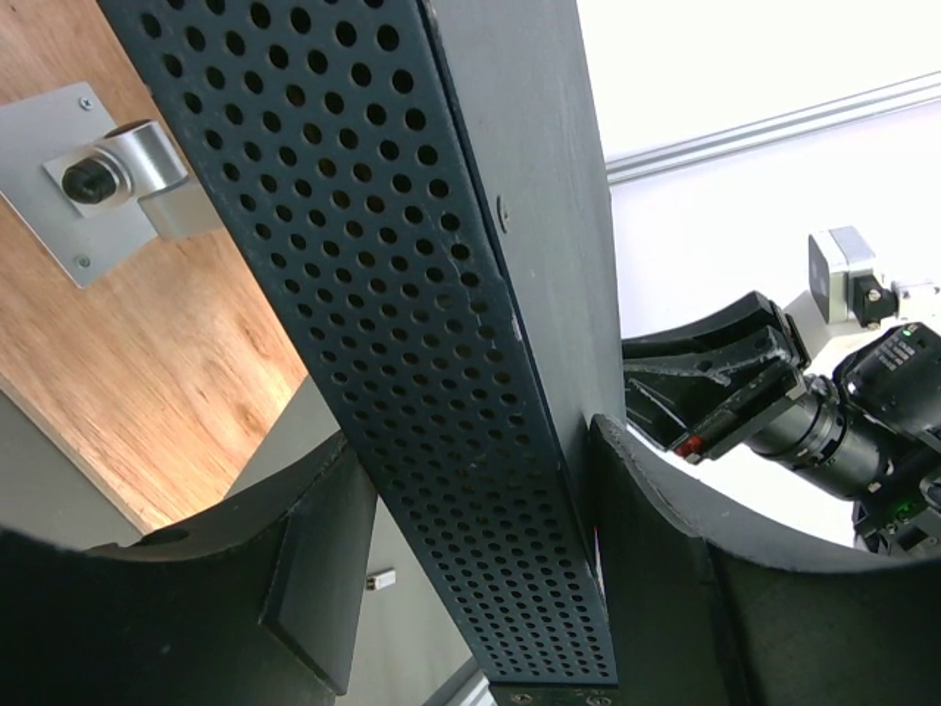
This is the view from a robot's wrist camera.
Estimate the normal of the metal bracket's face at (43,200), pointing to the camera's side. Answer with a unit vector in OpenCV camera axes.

(0.91, -0.19, -0.36)

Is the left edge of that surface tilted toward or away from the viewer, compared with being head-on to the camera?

toward the viewer

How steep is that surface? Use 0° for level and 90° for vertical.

3 degrees

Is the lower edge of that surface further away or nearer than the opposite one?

nearer

